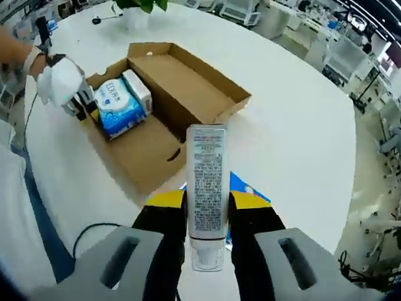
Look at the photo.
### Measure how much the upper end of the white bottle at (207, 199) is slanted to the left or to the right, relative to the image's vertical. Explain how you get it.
Ends: upper (205, 124); lower (208, 271)
Result: 1 degree to the left.

